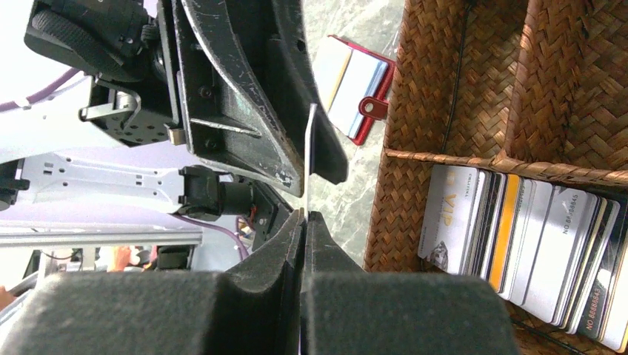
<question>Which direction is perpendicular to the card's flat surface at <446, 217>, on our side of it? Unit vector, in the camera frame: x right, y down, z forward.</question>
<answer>(-0.92, -0.13, -0.37)</answer>
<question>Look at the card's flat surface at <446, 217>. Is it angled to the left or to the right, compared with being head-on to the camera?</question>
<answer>to the left</answer>
